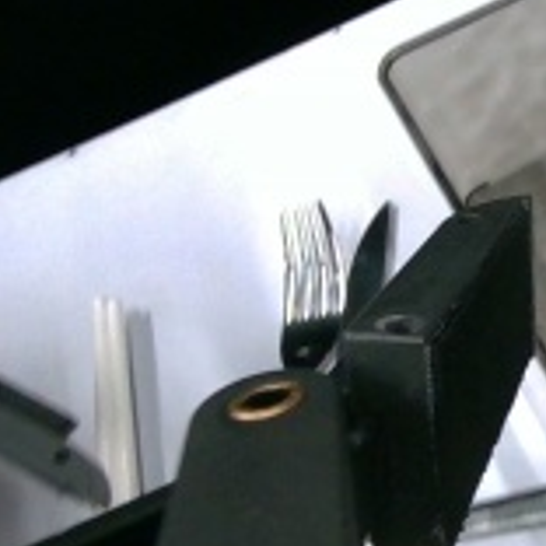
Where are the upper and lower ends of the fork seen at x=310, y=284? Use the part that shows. x=310, y=204 and x=311, y=366
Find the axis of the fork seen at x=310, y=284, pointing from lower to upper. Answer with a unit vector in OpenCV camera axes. (0.00, -0.84, 0.55)
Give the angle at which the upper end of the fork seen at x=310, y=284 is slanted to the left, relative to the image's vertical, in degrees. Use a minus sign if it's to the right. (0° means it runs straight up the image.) 0
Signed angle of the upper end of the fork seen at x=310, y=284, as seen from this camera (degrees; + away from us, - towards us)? 33
